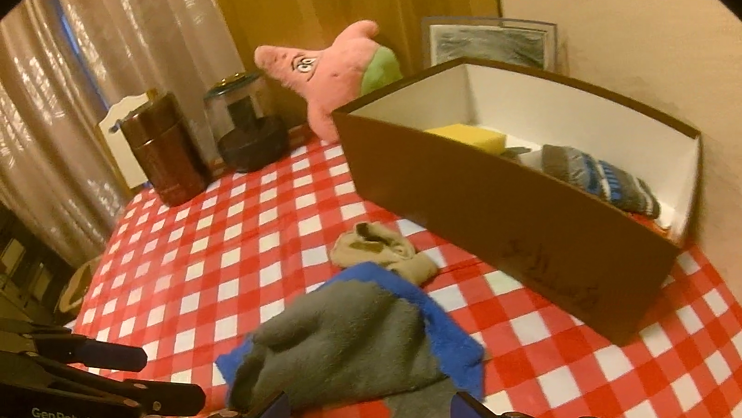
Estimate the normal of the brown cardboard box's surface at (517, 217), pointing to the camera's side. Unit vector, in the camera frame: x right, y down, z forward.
(-0.72, 0.55, -0.42)
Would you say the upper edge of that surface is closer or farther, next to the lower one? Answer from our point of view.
Closer
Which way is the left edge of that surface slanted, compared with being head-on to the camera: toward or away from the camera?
Away from the camera
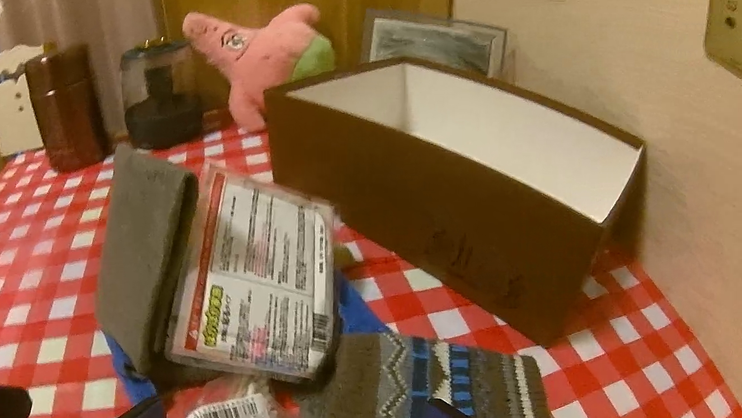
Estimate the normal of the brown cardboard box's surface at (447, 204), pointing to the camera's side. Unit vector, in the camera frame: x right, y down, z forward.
(-0.66, 0.40, -0.63)
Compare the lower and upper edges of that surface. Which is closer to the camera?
The upper edge
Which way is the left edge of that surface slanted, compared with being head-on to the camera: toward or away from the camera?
Away from the camera
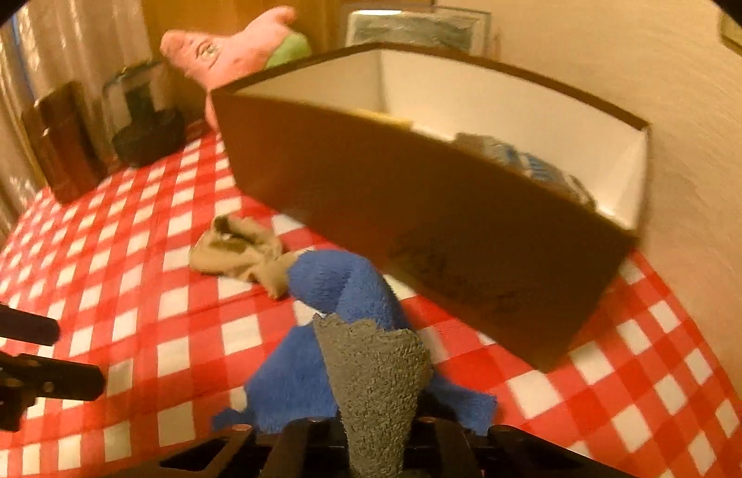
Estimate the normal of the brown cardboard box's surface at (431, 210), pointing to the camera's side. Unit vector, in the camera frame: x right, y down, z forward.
(-0.66, 0.52, -0.55)
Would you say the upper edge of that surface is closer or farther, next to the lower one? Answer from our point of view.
Closer
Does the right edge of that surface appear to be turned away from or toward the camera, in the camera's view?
Toward the camera
